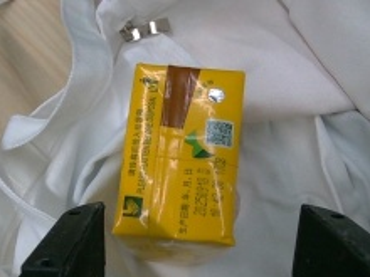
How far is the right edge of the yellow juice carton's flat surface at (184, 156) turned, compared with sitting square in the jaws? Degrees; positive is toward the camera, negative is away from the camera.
1
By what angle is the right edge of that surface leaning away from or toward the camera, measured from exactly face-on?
3 degrees away from the camera.
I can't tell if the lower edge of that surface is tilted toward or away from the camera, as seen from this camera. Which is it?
Toward the camera.
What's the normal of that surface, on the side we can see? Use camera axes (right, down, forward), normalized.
[0.05, -0.37, -0.93]
